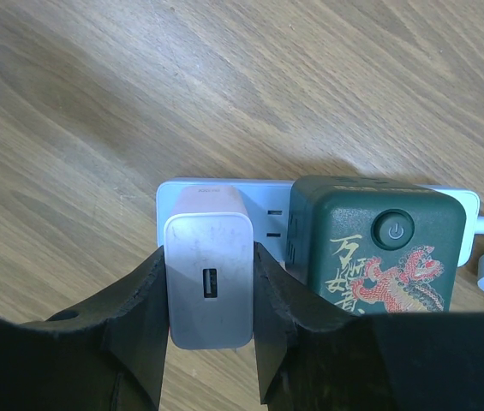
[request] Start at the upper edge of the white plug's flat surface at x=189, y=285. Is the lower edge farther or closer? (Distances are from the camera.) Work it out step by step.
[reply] Normal (right, down, forward): x=0.09, y=0.16, z=-0.98
Result: farther
